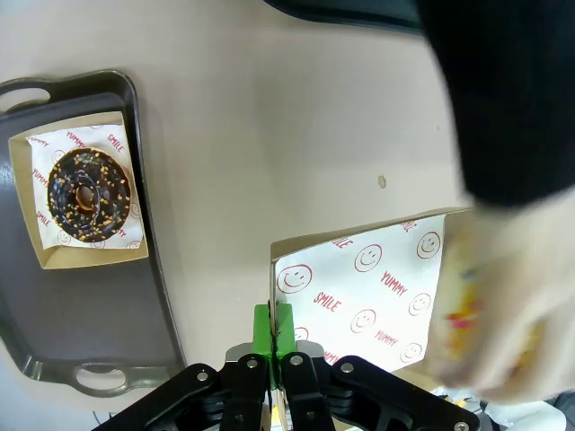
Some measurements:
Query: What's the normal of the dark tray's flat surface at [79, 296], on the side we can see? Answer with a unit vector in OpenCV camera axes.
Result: [0.19, 0.34, -0.92]
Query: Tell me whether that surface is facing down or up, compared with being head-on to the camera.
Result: down
